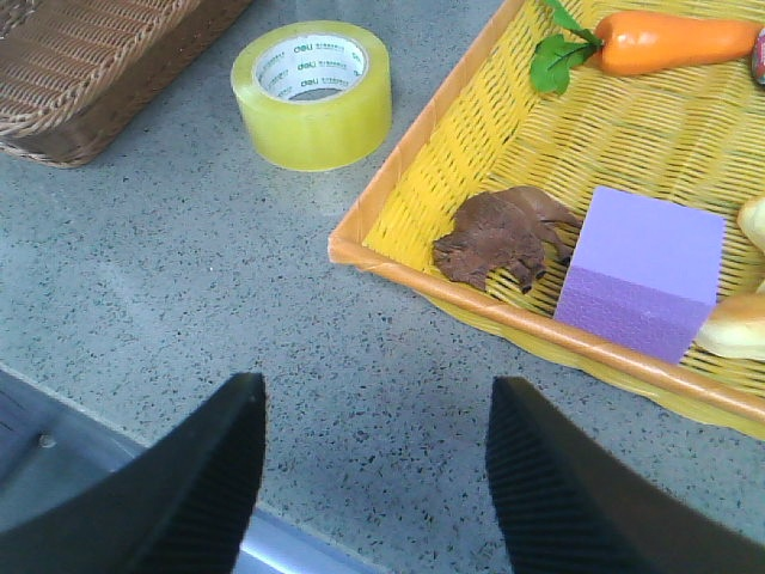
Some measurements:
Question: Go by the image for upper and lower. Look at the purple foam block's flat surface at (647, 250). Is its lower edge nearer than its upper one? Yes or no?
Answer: Yes.

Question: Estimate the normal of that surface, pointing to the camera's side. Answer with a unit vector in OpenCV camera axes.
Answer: [-0.03, -0.63, -0.78]

